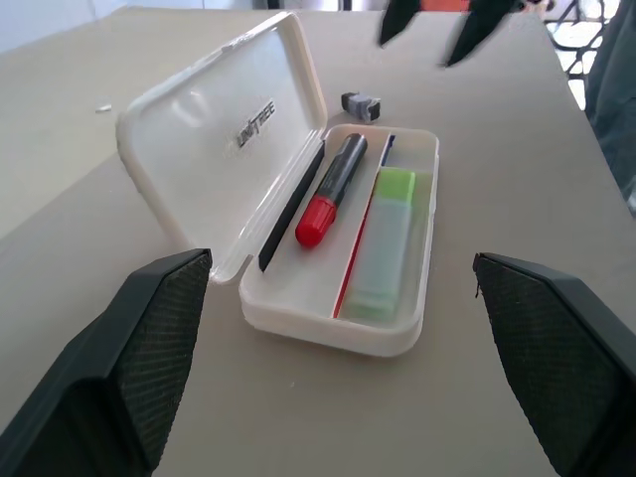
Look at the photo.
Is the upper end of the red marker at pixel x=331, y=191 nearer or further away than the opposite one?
further away

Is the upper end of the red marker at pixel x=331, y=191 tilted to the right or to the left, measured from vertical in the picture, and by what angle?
26 deg right

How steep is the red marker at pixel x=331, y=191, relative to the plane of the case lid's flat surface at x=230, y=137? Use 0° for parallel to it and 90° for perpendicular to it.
2 deg

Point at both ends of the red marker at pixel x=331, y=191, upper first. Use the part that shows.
x=359, y=134 and x=304, y=246

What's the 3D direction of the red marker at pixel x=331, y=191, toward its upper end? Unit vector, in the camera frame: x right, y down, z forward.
(0.29, -0.64, 0.71)

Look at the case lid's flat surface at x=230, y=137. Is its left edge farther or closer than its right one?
closer

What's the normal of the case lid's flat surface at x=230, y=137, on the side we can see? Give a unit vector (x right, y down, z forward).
(0.93, -0.03, -0.35)

